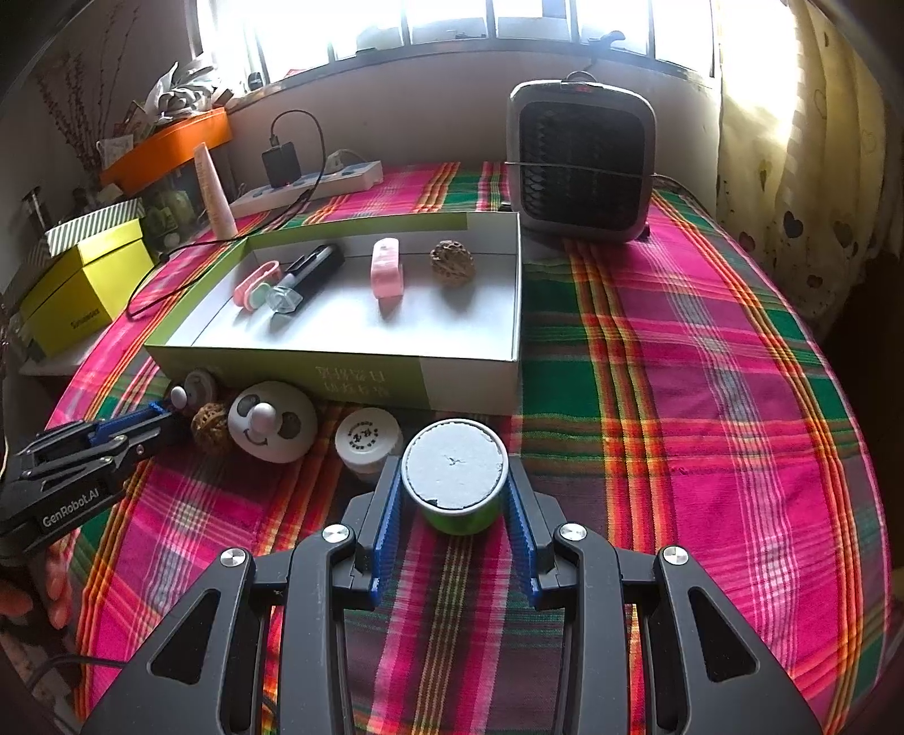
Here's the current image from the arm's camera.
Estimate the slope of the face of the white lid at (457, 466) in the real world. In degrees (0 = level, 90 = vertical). 3°
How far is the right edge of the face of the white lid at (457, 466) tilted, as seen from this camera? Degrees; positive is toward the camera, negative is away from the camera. 3
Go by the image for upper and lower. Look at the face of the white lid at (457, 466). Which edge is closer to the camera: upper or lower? Lower
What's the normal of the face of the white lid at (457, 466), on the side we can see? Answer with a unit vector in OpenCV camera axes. [-0.07, -0.65, -0.76]
